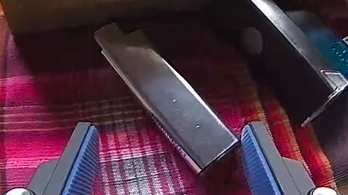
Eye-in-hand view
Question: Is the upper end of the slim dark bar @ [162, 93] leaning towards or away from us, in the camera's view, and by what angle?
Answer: 23 degrees away.

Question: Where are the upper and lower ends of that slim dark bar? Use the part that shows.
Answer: [105, 24] and [220, 161]

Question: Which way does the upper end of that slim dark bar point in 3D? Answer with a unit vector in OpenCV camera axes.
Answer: x=-0.61, y=-0.72, z=0.34

